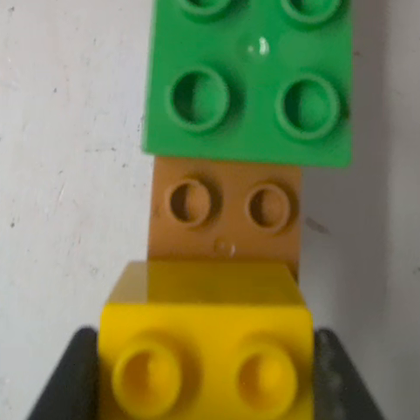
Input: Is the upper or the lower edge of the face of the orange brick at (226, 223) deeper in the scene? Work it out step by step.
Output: Normal (right, down, forward): (-0.01, 0.31, -0.95)
Result: The lower edge
